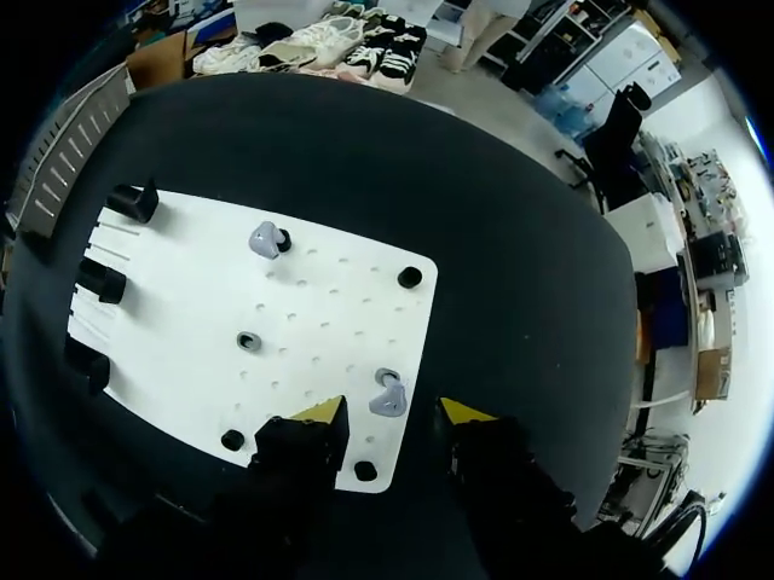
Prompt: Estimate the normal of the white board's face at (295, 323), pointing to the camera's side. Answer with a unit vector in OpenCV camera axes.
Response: x=0.24, y=-0.20, z=-0.95

